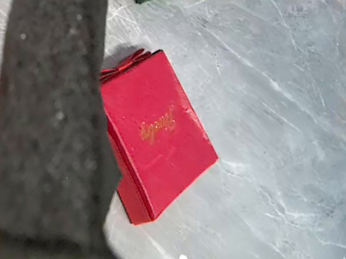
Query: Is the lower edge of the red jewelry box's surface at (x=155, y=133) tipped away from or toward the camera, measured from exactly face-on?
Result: toward the camera
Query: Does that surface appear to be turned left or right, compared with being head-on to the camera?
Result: right
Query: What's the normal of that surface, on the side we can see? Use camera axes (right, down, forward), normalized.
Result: (0.72, -0.26, -0.64)
